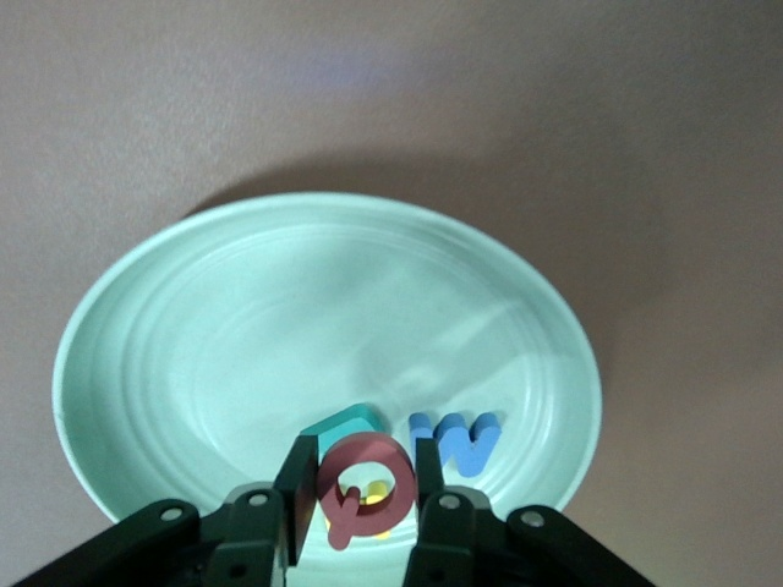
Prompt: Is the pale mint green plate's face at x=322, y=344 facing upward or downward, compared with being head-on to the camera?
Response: Down.

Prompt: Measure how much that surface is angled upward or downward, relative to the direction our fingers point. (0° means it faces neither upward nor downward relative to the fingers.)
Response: Down by 24 degrees.

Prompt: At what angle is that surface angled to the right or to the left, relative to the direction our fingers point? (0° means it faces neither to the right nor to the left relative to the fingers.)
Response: Right by 2 degrees.

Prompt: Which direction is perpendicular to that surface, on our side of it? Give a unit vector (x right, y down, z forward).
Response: x=0.03, y=0.47, z=-0.88

